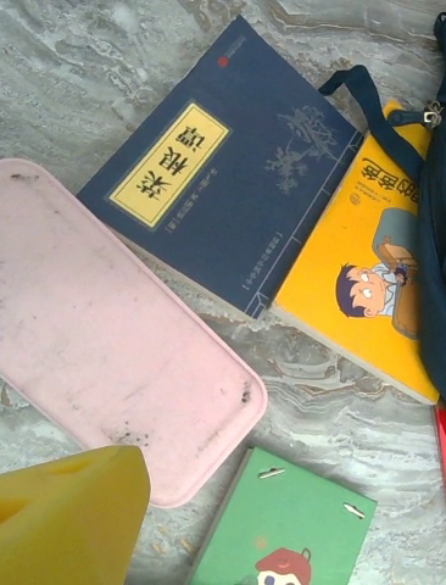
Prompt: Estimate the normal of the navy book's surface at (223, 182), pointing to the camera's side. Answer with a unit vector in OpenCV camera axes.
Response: x=0.23, y=-0.22, z=-0.95

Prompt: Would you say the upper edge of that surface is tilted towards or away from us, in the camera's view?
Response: Away

